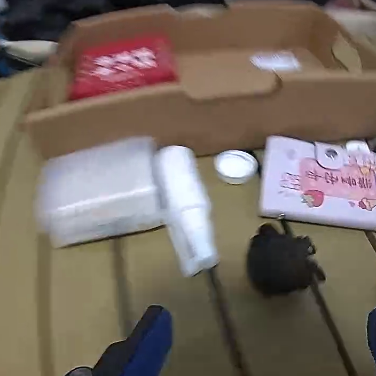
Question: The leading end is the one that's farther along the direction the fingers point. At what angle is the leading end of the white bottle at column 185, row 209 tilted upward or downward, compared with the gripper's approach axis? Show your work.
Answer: Ends: upper column 172, row 145; lower column 201, row 273
Axis, lower to upper (right, down, forward): (-0.19, -0.84, 0.51)
Fingers: (0.23, -0.16, 0.96)
Result: Up by 53°.

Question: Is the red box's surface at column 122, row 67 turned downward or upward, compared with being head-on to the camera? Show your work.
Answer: Normal (right, down, forward): (-0.06, -0.66, -0.75)
Result: Up.

